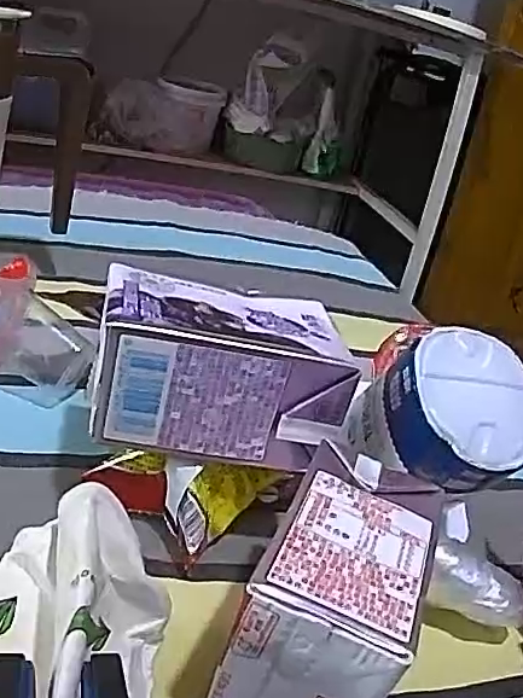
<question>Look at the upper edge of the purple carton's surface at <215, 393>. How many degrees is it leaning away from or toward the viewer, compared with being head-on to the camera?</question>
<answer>24 deg toward</answer>
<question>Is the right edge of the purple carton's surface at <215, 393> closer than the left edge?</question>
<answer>No</answer>
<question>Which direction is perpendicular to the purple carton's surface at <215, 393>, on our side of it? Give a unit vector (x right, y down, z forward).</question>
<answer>[0.19, 0.36, -0.91]</answer>
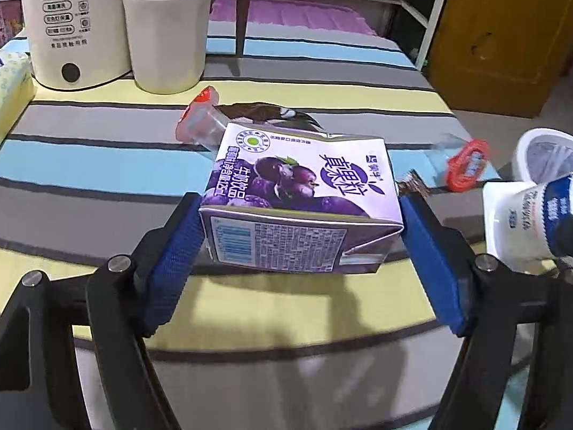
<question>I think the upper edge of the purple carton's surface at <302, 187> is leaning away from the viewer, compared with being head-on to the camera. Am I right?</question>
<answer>Yes</answer>
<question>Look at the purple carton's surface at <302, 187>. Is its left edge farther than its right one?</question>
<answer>No</answer>
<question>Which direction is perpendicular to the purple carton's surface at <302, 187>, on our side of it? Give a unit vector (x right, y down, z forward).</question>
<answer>[0.08, -0.63, -0.77]</answer>
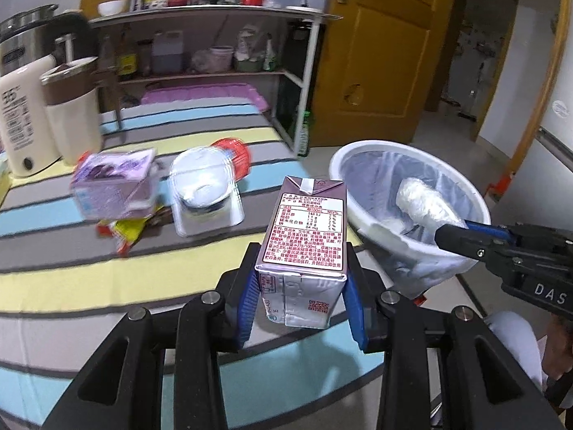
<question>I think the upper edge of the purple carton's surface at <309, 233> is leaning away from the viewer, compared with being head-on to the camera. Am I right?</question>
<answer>Yes</answer>
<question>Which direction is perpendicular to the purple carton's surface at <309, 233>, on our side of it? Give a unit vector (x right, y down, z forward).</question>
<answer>[0.02, -0.71, -0.70]</answer>
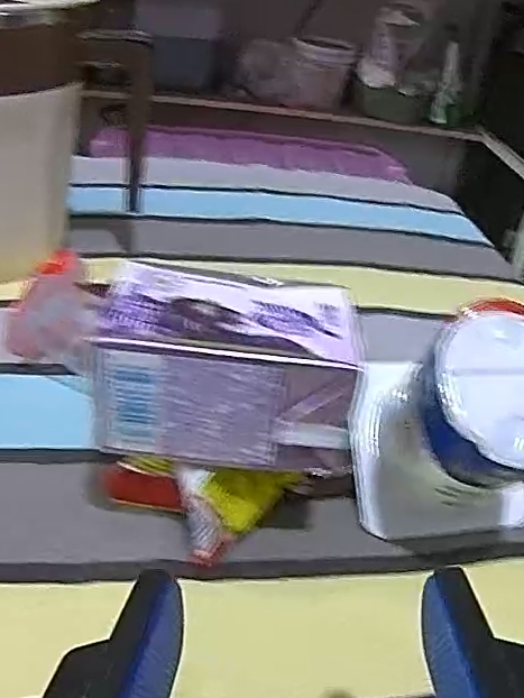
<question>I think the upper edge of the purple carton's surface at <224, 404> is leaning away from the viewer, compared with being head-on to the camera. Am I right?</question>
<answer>No</answer>
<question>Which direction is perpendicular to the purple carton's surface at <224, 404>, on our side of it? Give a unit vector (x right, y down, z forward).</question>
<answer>[0.02, 0.44, -0.90]</answer>
